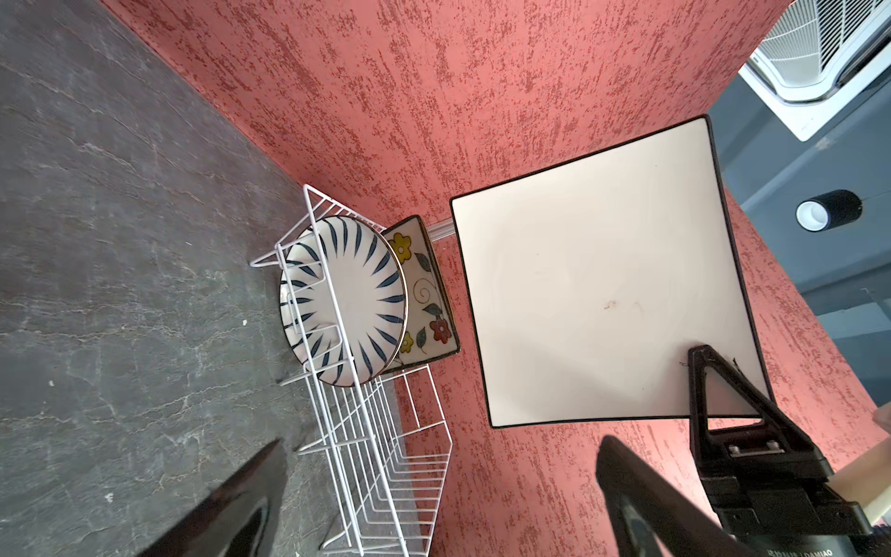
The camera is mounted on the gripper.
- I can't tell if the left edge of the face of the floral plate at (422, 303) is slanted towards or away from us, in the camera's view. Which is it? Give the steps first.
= Normal (right, down, forward): x=-0.47, y=0.06, z=-0.88
Result: away from us
